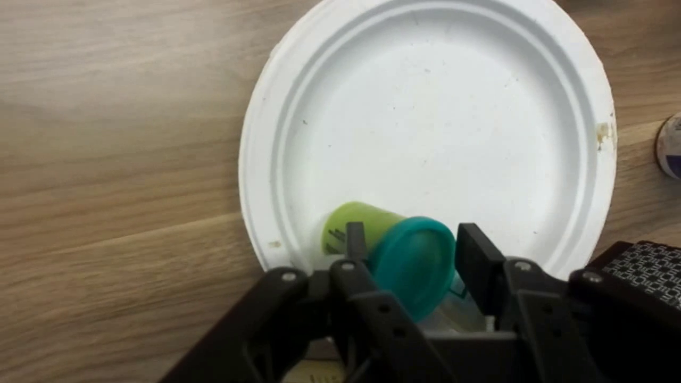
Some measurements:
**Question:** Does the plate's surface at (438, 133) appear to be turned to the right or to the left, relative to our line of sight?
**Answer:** right

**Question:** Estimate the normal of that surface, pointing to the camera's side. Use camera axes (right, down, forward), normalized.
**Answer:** (0.18, 0.11, -0.98)

